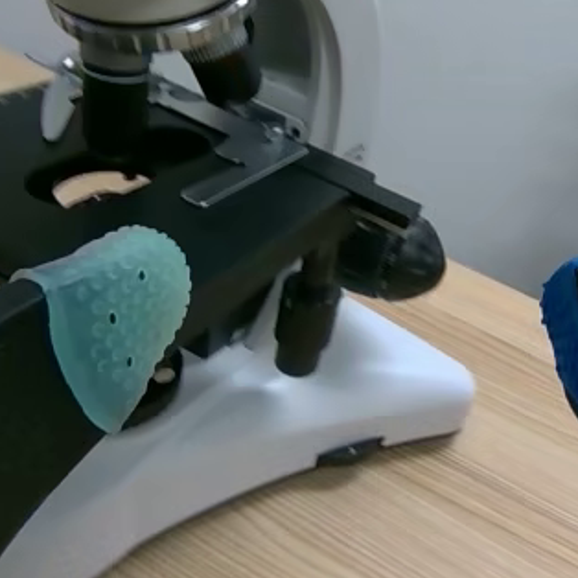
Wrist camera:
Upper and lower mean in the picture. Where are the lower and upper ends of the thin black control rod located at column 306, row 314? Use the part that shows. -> column 293, row 376 and column 319, row 253
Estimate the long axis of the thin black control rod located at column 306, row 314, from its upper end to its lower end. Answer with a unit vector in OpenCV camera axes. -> x=-0.13, y=0.73, z=0.67
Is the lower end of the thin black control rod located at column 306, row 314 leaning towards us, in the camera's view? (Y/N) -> N
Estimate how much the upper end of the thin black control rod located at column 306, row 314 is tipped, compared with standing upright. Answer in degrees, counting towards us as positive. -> 7
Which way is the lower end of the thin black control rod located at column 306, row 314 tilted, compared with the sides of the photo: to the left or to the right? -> Left.
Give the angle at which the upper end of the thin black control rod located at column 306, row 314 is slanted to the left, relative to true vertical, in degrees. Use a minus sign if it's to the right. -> 1
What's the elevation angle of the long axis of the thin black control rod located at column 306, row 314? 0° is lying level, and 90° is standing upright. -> 83°.
